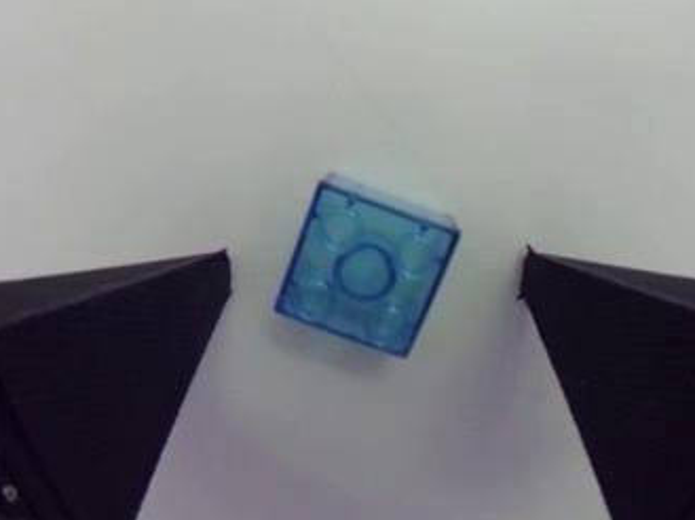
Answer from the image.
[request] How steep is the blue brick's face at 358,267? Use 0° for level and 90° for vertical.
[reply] 2°.
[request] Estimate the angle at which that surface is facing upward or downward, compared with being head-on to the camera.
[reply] Down by 18°.
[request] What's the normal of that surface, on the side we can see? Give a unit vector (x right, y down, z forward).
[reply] (-0.05, 0.29, -0.96)
